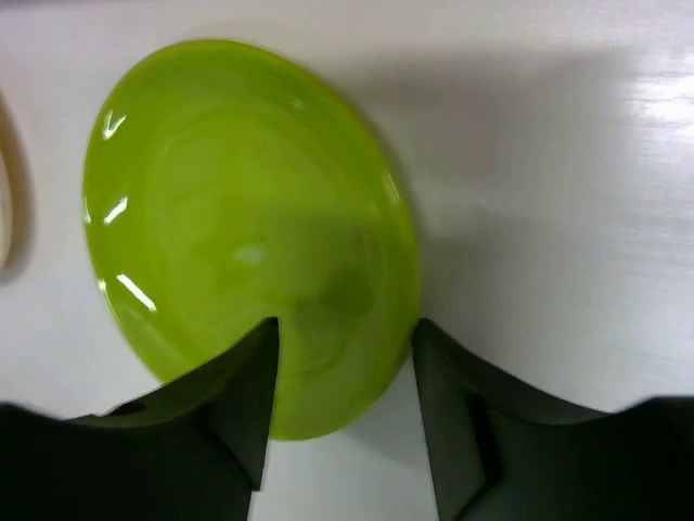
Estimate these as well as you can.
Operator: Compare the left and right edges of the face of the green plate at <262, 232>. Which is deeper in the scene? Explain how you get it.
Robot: Normal (right, down, forward): [-0.42, 0.27, -0.86]
Result: left
